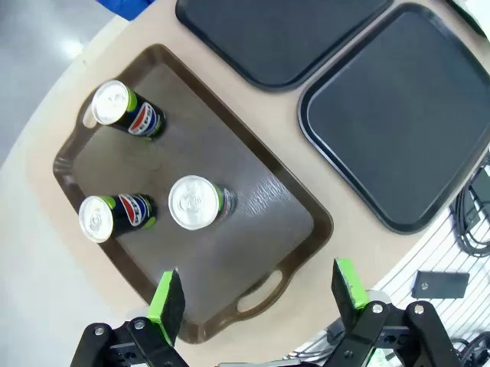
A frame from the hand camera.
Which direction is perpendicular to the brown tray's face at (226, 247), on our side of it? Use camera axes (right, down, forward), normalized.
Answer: x=-0.12, y=0.00, z=-0.99
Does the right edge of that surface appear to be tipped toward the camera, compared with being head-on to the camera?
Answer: Yes.
